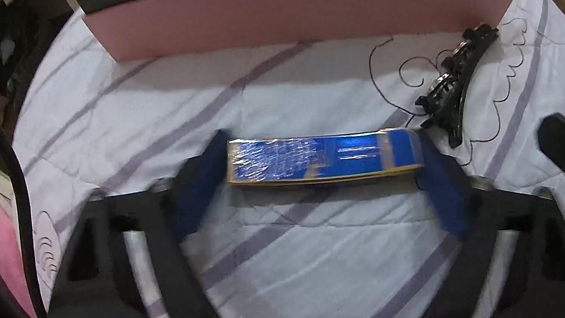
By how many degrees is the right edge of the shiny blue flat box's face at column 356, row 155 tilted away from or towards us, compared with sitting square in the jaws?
away by 2°
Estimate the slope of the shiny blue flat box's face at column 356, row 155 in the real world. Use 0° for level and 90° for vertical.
3°
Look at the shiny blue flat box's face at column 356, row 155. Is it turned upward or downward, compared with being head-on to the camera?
up
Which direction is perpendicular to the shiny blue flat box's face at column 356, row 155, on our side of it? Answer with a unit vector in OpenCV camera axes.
x=-0.08, y=-0.28, z=-0.96
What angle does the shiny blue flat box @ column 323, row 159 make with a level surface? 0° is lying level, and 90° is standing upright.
1°
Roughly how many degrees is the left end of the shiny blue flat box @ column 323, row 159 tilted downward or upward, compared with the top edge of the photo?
down by 5°
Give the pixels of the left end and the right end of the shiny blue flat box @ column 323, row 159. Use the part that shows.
column 225, row 163 and column 421, row 146
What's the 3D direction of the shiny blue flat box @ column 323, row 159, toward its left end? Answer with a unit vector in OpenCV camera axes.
x=-0.99, y=0.05, z=0.10
